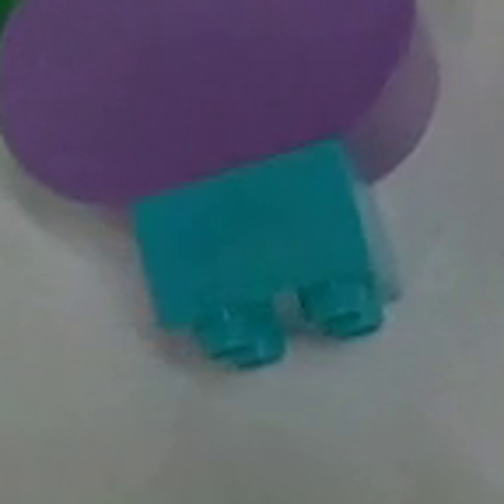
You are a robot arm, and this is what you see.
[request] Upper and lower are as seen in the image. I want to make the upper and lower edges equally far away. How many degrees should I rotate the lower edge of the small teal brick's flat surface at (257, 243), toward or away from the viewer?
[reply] Turn it 10 degrees away from the viewer
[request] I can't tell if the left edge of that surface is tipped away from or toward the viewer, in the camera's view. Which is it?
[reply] Away from the viewer
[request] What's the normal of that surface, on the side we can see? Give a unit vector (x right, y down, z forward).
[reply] [-0.22, -0.16, -0.96]
